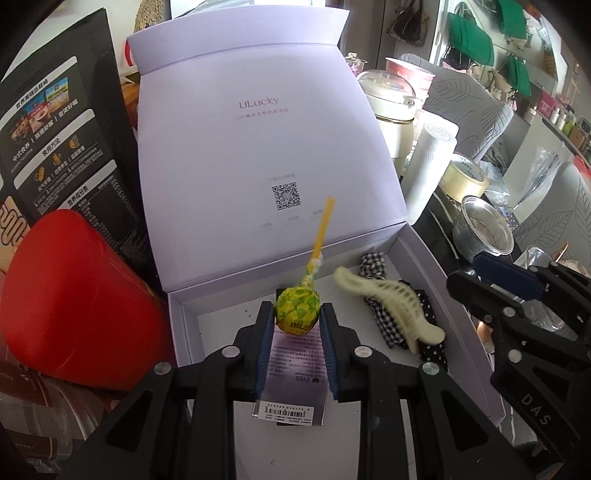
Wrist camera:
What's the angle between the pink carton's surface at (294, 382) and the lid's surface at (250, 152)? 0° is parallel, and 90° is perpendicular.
34 degrees
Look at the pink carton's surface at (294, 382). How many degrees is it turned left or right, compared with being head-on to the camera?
1 degree right
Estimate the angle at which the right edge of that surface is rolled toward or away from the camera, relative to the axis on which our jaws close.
0 degrees
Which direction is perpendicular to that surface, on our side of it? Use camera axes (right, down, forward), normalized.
(0.02, -0.58, -0.81)
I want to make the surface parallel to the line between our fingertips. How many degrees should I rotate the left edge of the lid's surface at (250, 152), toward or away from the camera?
turn it 11 degrees away from the camera
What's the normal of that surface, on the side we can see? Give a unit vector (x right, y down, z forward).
(0.21, -0.05, -0.98)
